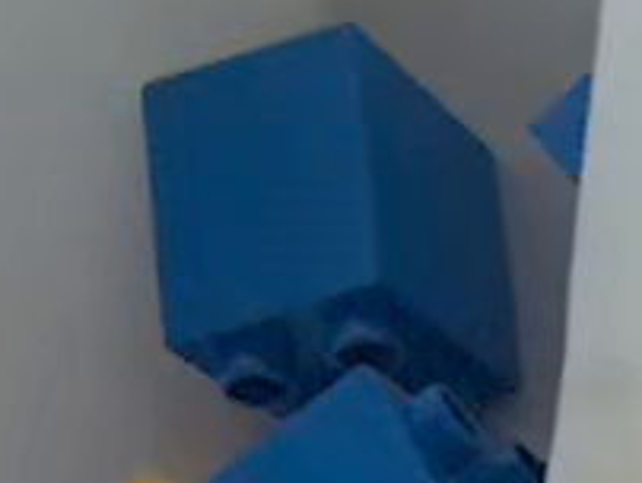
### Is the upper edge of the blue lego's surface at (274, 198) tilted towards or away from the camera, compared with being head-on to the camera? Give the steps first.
Normal (right, down, forward): (-0.56, -0.44, -0.70)
Result: Away

